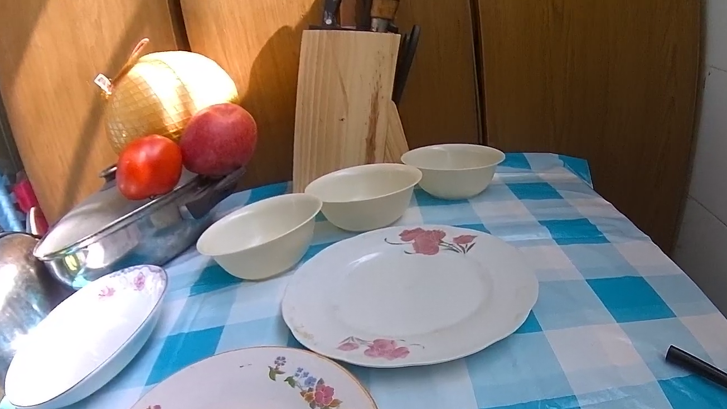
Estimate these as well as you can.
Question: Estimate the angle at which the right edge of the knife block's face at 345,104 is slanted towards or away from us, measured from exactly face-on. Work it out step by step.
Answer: Normal (right, down, forward): x=-0.03, y=0.35, z=-0.94
Result: 4° towards us

